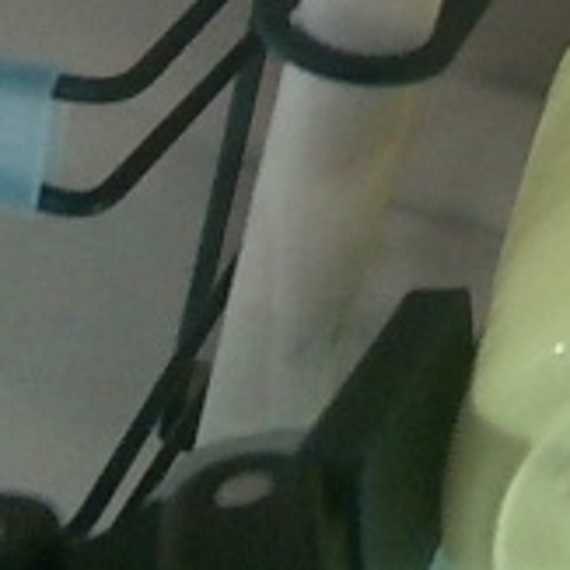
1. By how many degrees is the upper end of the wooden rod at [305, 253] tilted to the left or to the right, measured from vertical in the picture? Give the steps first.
Ends: upper [350, 72]; lower [257, 449]
Result: 14° right
